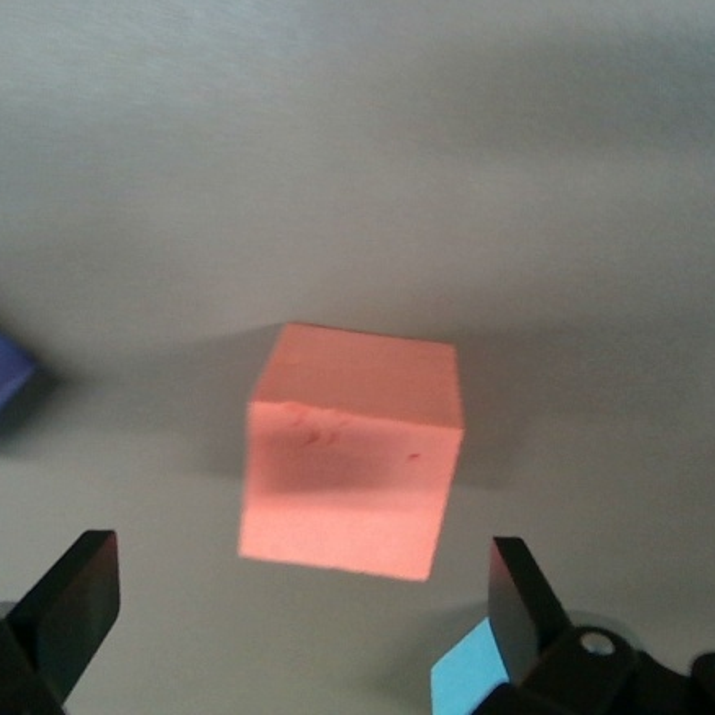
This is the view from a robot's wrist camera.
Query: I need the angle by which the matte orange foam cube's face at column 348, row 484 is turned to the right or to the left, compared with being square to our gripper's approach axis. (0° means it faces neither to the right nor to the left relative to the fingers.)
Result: left by 6 deg
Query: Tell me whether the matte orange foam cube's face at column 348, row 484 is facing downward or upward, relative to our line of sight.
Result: down
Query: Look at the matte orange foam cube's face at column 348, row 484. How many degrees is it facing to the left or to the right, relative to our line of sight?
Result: left by 6 deg
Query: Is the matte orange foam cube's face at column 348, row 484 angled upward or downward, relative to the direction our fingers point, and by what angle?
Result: down by 18 deg
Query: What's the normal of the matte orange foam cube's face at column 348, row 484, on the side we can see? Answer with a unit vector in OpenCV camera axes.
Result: [-0.07, 0.43, -0.90]
